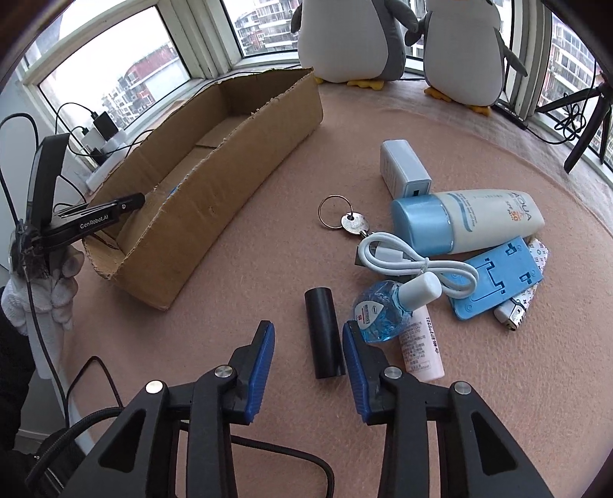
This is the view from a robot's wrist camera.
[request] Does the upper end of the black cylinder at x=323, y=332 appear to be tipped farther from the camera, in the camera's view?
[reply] Yes
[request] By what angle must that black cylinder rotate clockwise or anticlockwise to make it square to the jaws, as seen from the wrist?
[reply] Turn it clockwise by 11 deg
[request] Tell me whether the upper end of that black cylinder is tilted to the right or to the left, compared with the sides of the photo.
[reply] Left
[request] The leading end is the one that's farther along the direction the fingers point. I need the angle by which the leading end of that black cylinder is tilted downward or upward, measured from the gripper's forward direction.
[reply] Up by 48 deg
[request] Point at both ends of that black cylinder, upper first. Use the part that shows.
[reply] x=316, y=287 and x=330, y=378
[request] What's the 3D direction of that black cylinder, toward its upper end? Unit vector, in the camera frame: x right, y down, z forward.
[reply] (-0.14, -0.85, 0.52)
